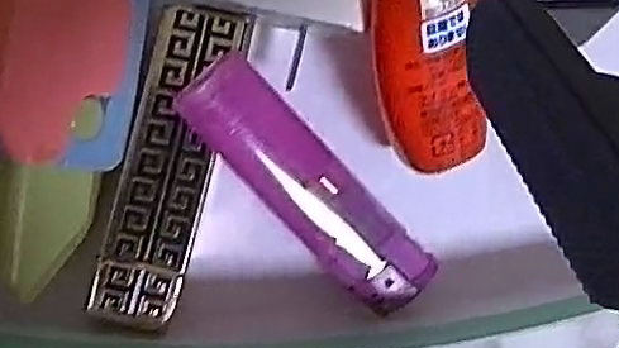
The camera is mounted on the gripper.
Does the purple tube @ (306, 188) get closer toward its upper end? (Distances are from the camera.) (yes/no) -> yes
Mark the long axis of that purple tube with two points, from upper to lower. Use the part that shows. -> (203, 70) and (411, 301)
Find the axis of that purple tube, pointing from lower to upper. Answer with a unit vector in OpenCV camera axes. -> [-0.61, -0.71, -0.36]
